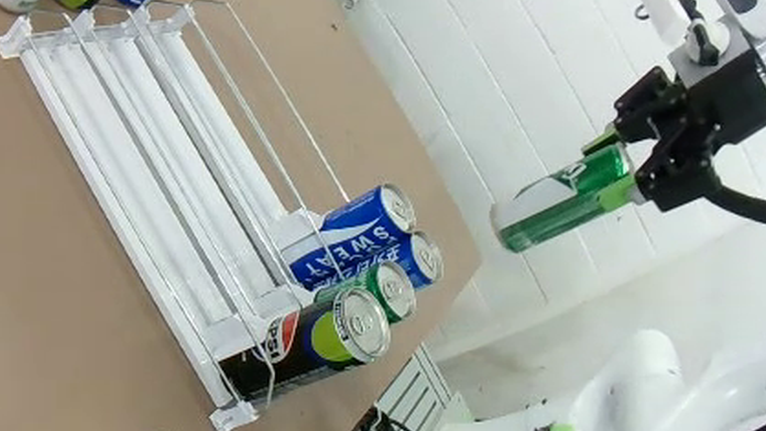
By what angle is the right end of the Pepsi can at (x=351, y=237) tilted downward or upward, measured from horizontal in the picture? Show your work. Ends: right (x=410, y=201); left (x=292, y=273)
Result: Upward by 31°.
